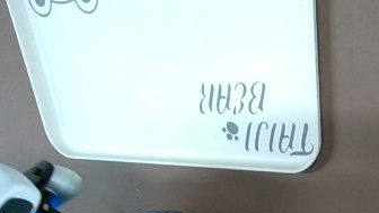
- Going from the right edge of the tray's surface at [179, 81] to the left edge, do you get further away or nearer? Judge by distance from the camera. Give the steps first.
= Normal (right, down, forward): [-0.66, 0.09, -0.75]
Result: further away
